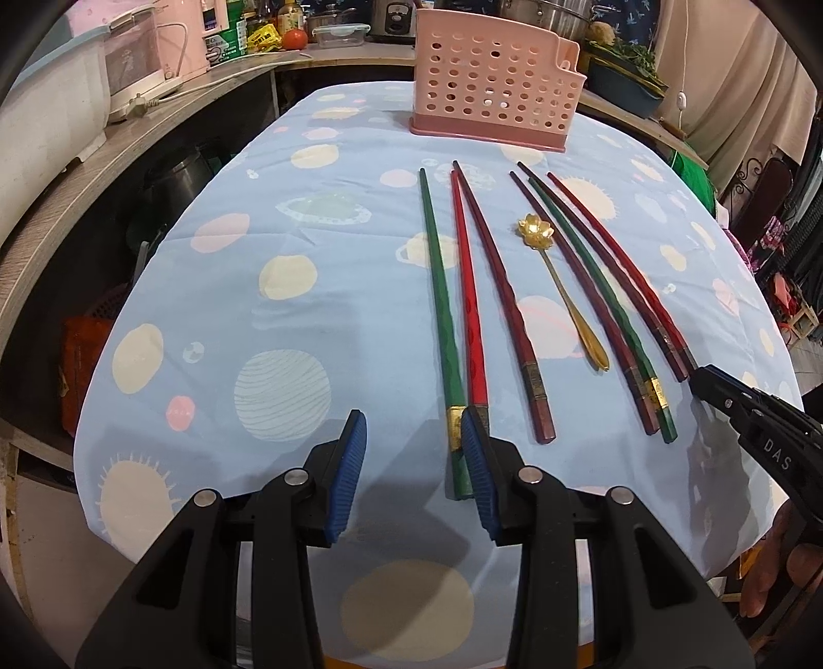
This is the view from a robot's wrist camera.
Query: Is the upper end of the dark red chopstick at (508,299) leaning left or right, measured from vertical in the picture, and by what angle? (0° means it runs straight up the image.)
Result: 18 deg left
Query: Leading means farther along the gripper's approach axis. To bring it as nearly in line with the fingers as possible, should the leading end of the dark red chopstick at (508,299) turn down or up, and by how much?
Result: turn it 43 deg down
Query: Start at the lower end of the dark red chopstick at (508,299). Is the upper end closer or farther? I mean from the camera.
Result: farther
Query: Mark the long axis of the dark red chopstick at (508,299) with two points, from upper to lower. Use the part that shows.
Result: (453,161) and (548,443)
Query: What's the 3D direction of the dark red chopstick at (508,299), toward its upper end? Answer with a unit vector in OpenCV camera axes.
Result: x=-0.09, y=-0.85, z=0.53
